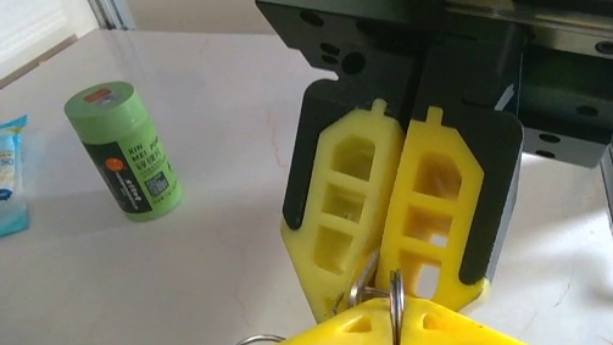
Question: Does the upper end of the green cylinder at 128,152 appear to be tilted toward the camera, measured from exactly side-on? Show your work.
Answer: Ends: upper 93,86; lower 162,215
Axis, lower to upper (right, down, forward): (-0.21, -0.77, -0.60)
Result: yes

